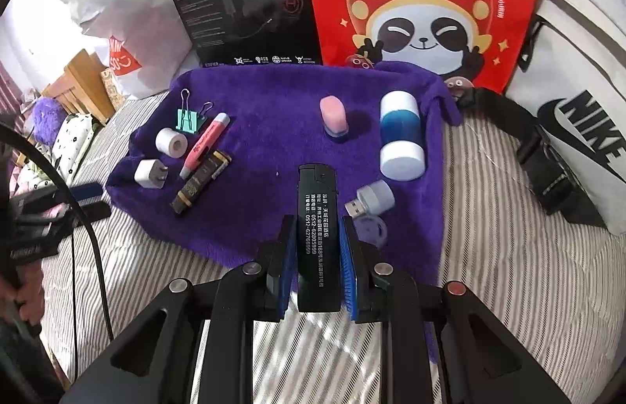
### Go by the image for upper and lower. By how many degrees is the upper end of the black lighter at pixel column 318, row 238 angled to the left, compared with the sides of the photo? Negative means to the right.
1

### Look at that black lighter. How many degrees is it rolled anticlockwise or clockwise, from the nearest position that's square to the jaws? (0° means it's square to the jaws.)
anticlockwise by 1°

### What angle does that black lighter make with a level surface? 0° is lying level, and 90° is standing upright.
6°

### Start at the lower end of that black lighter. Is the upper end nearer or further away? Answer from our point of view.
further away

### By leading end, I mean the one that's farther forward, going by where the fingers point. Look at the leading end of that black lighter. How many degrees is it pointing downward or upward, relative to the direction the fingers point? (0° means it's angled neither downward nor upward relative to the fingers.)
up by 47°

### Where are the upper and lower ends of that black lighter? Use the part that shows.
column 317, row 163 and column 319, row 312

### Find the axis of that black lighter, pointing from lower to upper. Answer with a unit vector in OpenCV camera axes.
(-0.01, -0.95, 0.31)

